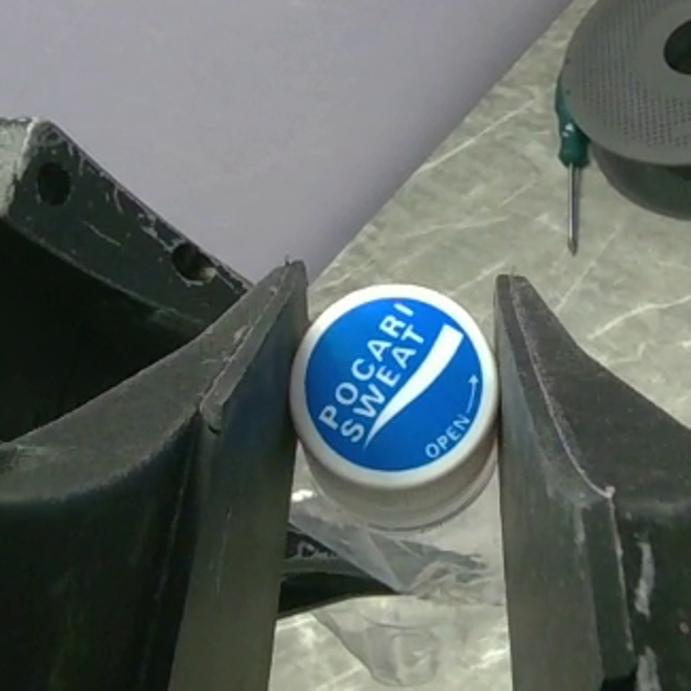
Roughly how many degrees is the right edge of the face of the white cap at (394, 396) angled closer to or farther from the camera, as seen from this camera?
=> Closer by 4 degrees
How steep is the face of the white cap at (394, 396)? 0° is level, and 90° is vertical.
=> 25 degrees
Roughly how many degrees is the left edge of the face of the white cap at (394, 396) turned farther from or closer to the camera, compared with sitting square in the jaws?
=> Farther by 2 degrees
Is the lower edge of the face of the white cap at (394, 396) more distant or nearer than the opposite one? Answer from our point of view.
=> Nearer
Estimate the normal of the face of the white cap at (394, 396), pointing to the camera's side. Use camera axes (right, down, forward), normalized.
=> [-0.12, -0.37, -0.92]
